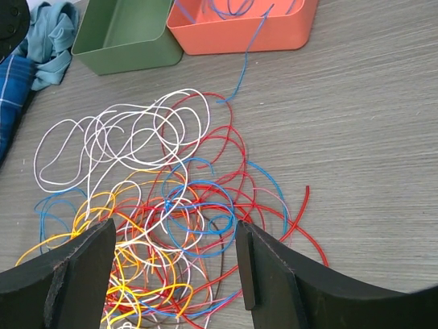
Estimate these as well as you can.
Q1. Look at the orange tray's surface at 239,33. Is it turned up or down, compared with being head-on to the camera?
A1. Down.

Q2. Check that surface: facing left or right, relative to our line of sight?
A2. Left.

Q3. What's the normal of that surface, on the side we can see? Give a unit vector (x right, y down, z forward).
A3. [-0.25, 0.93, -0.27]

